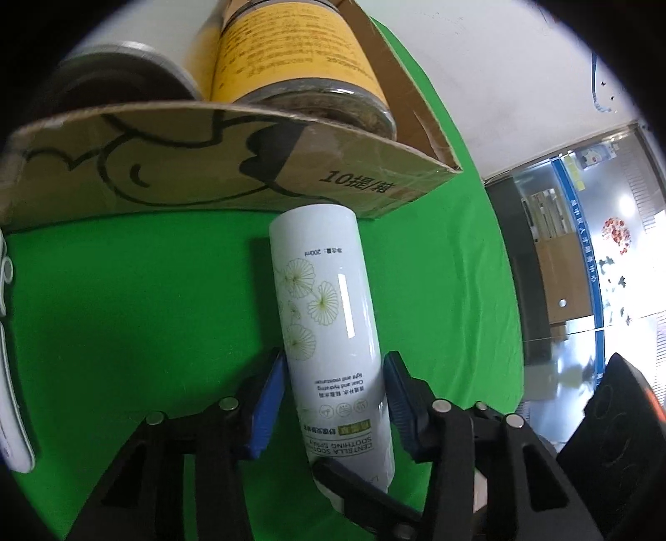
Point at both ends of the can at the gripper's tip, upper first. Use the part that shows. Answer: [305, 206] and [368, 495]
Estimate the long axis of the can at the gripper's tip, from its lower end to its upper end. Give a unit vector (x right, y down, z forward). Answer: x=-0.21, y=-0.96, z=0.21
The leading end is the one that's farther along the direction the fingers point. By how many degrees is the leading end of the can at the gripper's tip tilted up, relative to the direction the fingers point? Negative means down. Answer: 66
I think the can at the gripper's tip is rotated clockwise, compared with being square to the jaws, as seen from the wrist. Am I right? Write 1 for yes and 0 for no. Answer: 0
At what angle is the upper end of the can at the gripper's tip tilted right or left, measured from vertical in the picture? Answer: Left by 12 degrees
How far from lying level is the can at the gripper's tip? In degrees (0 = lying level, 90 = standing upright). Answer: 3 degrees
